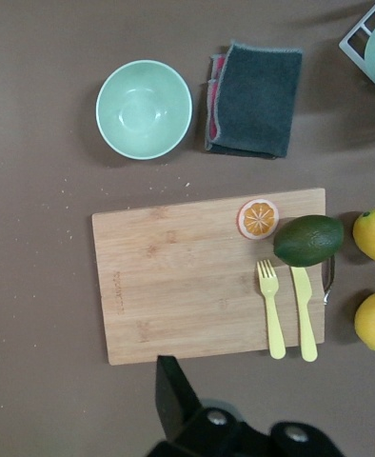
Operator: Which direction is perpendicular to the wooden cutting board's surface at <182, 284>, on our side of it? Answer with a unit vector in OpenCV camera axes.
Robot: [0.26, 0.19, -0.95]
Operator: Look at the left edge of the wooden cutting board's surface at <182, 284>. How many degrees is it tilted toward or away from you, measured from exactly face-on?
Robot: 15° toward me
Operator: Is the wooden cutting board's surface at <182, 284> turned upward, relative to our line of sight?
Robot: No
